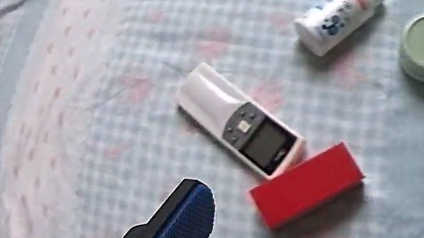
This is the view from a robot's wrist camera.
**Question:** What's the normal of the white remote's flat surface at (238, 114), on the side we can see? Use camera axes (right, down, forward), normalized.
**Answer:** [-0.38, -0.25, -0.89]

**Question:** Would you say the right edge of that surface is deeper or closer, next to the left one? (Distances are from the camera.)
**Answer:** Closer

